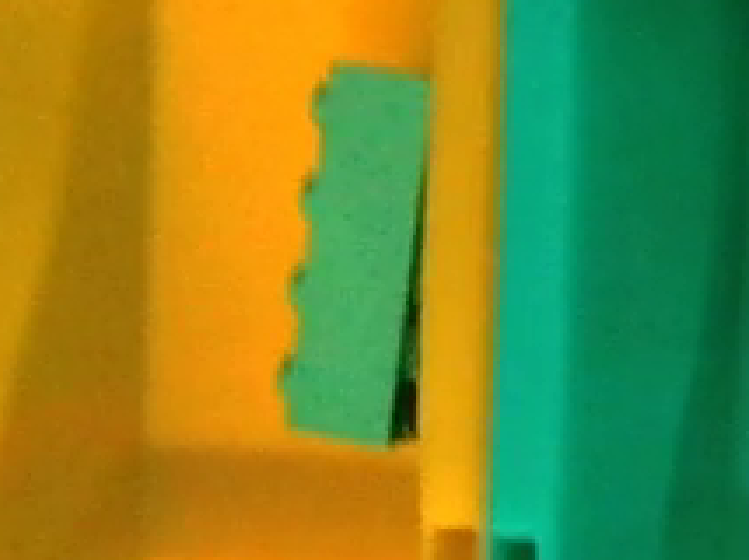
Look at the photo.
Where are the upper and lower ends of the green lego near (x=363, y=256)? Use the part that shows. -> (x=385, y=70) and (x=341, y=442)
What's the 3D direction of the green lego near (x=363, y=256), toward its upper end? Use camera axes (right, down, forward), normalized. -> x=0.11, y=-0.99, z=-0.12
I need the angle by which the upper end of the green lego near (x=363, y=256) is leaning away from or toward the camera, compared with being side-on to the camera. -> 6° toward
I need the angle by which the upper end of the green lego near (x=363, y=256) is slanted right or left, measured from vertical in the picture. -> 7° right
